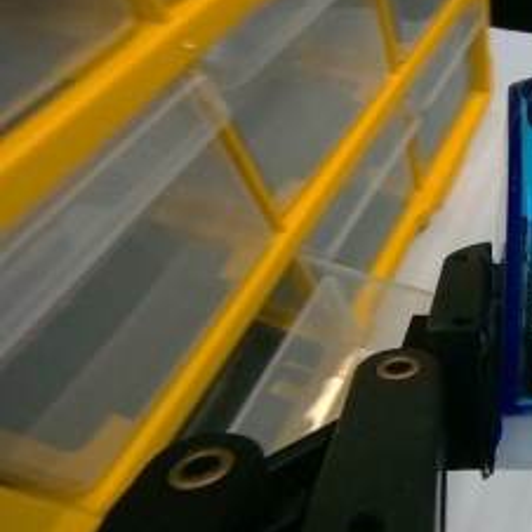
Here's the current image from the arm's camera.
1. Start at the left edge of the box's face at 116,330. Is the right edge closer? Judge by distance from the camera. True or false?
False
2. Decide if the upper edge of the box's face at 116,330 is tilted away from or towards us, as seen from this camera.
Towards
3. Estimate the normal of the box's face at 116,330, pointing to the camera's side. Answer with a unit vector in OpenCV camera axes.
x=0.79, y=0.24, z=-0.56
